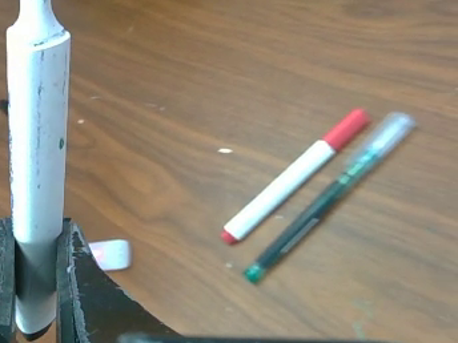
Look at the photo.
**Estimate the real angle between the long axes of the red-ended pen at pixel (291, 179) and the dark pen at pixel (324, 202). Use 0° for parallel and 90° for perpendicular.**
5 degrees

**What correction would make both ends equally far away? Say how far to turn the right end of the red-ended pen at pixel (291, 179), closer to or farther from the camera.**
turn it 4 degrees closer to the camera

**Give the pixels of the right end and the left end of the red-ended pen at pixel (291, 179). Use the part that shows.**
(365, 111) and (224, 240)

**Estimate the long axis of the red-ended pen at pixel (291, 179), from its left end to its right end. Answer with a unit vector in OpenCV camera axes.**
[0.71, -0.71, 0.00]

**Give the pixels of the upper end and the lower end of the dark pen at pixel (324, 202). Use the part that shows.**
(408, 115) and (249, 280)

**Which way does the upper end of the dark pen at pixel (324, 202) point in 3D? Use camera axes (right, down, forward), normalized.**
[0.65, -0.76, 0.04]

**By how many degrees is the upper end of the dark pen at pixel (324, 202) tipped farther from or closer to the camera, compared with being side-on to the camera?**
6 degrees farther

